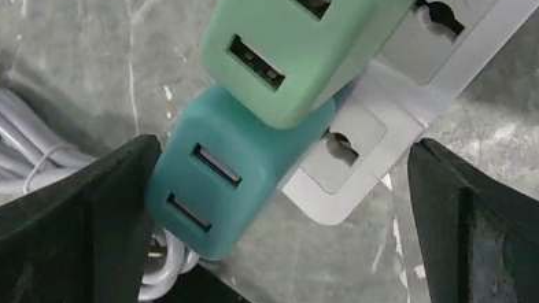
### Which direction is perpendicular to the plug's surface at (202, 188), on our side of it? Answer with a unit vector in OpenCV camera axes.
x=-0.46, y=0.45, z=-0.76

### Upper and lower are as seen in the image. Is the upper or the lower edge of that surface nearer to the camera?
Upper

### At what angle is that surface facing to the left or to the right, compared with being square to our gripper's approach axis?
27 deg left

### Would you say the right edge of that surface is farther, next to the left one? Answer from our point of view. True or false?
False

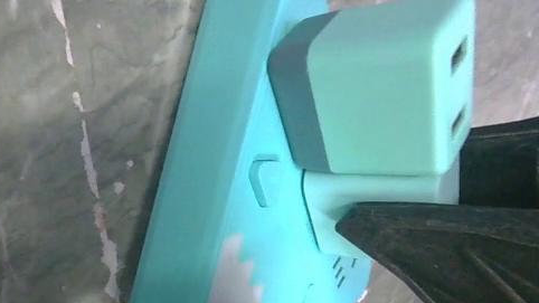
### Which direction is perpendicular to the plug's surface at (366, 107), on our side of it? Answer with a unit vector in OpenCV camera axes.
x=-0.42, y=0.56, z=-0.71

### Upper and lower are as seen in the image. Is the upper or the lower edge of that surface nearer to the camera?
Upper

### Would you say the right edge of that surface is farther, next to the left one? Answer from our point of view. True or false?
False

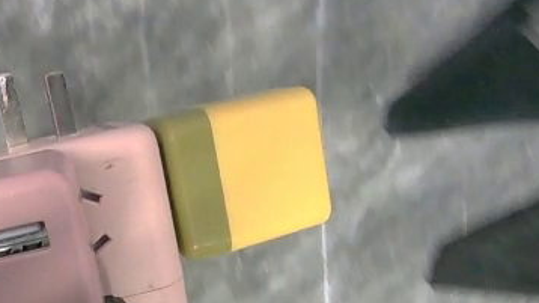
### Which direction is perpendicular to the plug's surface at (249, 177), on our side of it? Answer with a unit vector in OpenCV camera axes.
x=0.43, y=0.08, z=-0.90

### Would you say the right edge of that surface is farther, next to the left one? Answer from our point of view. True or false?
True

